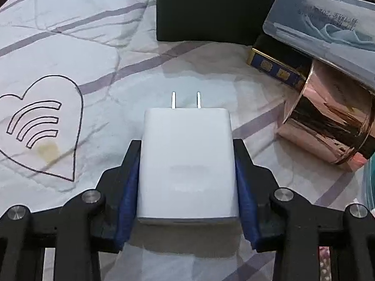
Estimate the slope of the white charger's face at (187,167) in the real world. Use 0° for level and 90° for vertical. 4°.
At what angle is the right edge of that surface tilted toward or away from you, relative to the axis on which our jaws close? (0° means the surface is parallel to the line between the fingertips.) 0°.
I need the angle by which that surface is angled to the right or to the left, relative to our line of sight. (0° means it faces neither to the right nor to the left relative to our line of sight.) To the right by 1°.
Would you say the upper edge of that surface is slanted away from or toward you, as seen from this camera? Away from me.
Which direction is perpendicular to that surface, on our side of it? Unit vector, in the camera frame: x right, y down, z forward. (0.02, -0.44, -0.90)
